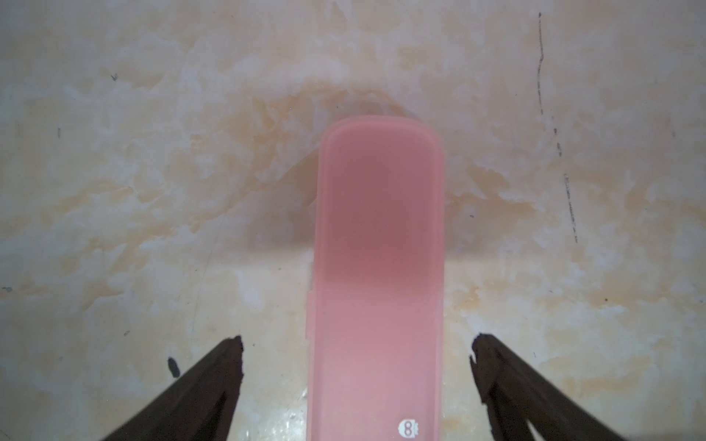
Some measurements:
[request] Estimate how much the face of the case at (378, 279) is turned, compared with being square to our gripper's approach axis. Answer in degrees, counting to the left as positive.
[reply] -2
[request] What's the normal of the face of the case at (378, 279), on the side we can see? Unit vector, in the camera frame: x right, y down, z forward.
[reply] (0.02, -0.02, -1.00)
